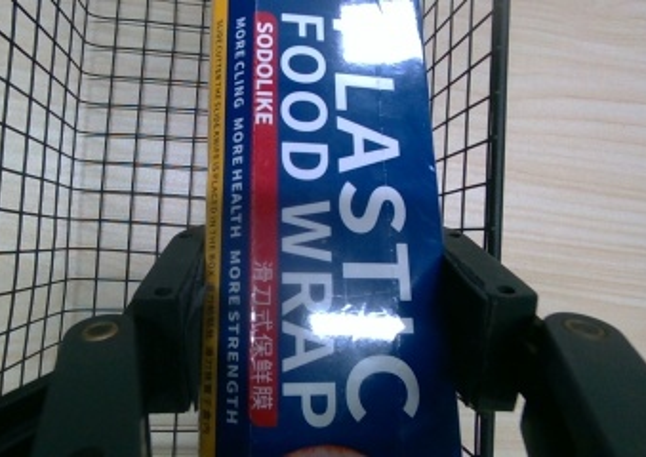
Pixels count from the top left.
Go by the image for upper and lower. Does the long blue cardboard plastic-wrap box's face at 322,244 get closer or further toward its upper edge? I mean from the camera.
further
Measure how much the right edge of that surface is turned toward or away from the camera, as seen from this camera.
13° away
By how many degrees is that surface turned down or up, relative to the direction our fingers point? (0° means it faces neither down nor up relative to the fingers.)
30° up
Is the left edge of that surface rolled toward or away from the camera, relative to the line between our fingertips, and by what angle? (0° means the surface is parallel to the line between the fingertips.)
7° toward
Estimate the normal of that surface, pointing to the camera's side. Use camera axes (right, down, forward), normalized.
x=0.23, y=-0.22, z=-0.95
